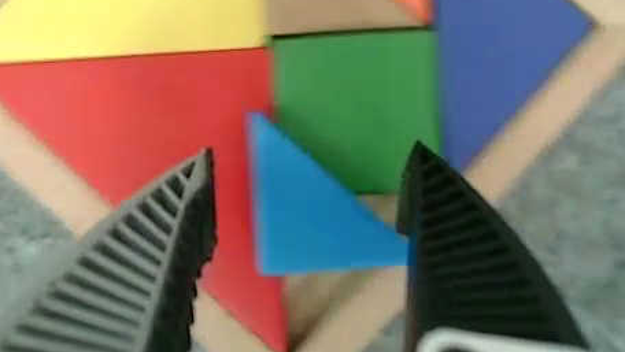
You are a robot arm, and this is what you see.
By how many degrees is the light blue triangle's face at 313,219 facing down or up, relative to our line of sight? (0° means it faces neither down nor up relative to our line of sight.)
15° down.
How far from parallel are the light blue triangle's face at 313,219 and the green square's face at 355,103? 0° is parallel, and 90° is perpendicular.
2°.
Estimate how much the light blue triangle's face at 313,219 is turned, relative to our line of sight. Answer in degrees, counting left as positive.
-3
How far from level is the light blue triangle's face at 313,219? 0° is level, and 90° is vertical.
2°.
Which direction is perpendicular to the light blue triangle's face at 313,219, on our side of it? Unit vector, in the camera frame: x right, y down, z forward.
[0.05, 0.19, -0.98]
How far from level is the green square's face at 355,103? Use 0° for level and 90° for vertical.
3°.
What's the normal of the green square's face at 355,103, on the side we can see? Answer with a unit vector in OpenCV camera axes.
[0.06, 0.23, -0.97]
